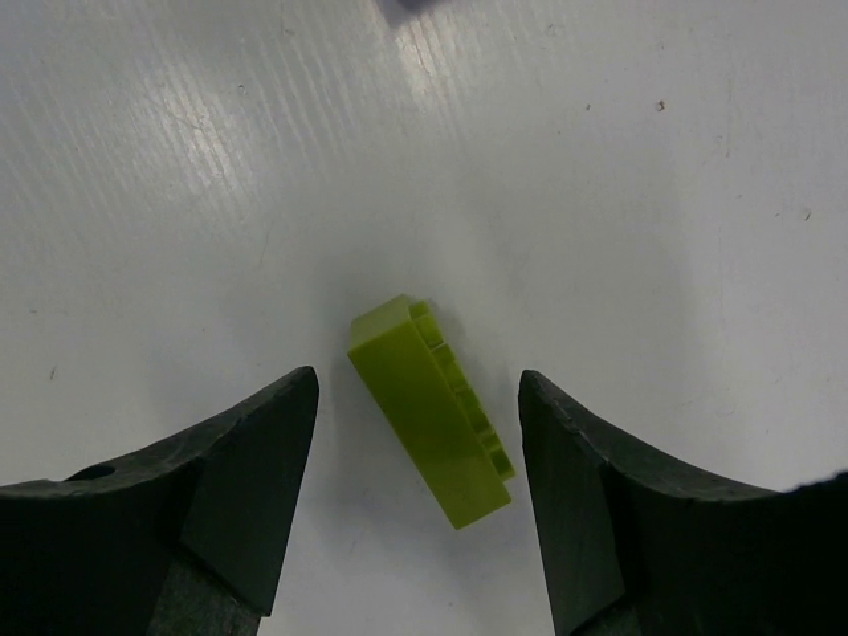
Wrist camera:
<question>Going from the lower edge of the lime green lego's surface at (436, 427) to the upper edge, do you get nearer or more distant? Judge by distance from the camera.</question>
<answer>nearer</answer>
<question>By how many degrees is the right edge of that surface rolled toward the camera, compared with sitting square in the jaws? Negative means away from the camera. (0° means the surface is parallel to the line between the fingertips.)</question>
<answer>-6</answer>
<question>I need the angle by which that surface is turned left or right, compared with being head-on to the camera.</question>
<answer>6 degrees right</answer>
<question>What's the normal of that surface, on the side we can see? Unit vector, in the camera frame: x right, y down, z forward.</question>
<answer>x=0.08, y=0.27, z=-0.96</answer>
